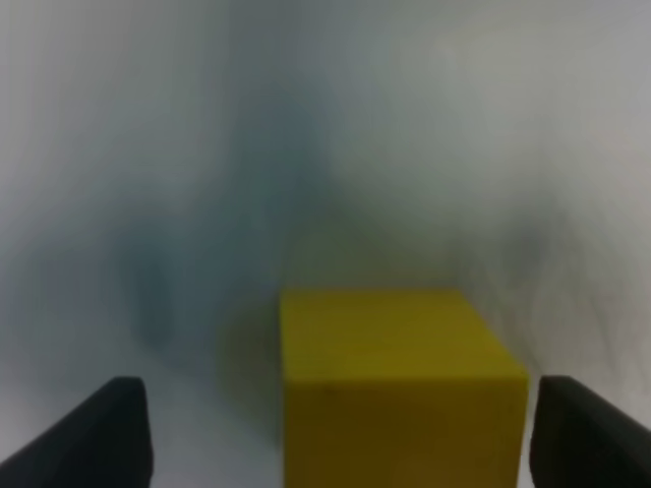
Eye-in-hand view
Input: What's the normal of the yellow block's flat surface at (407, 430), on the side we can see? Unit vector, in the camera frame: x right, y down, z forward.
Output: [0.08, 0.25, -0.96]
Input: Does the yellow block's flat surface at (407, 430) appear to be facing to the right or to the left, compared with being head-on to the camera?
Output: to the right
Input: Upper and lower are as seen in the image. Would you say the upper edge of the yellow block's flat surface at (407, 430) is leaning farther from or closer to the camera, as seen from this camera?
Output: closer to the camera
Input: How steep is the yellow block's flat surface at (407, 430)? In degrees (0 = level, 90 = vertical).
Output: 2 deg
